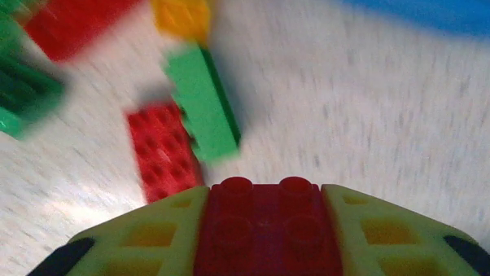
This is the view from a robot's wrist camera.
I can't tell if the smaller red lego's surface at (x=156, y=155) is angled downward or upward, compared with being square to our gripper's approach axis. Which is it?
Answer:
Upward.
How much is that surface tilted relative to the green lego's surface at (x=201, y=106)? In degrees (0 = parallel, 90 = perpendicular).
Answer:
1°.
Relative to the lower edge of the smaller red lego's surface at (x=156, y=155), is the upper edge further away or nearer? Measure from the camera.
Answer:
Nearer.
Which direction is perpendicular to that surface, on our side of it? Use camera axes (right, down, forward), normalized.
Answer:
x=-0.03, y=0.20, z=-0.98
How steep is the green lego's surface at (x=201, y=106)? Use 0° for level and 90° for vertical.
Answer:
0°.
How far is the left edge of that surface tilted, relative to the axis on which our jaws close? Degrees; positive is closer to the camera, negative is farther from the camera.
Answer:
1
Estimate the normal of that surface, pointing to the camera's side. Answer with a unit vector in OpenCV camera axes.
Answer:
x=-0.04, y=0.21, z=-0.98
